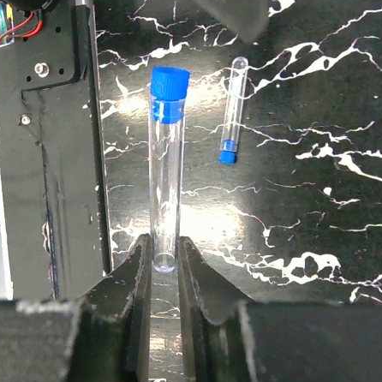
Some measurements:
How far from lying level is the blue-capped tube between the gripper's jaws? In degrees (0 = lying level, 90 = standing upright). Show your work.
Ends: upper (168, 67); lower (164, 272)
Axis, lower to upper (right, down, forward): [0.05, -0.88, -0.48]
Up: [-0.27, 0.05, -0.96]
Result: 24 deg
